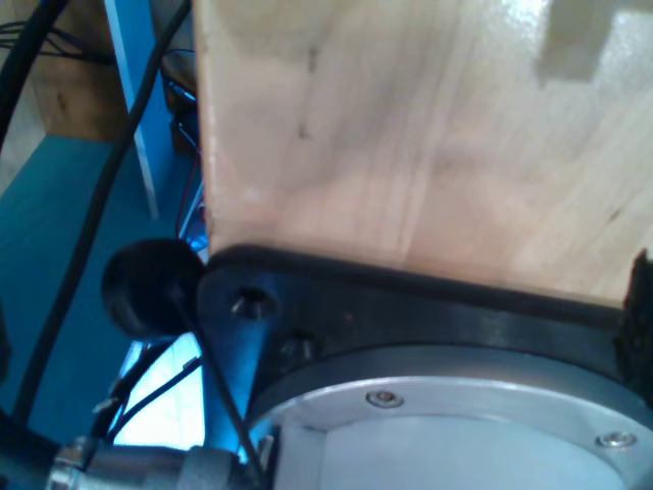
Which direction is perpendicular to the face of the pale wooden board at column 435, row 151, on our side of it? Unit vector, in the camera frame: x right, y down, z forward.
(-0.13, 0.70, -0.71)

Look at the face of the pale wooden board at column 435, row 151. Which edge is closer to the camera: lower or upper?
upper

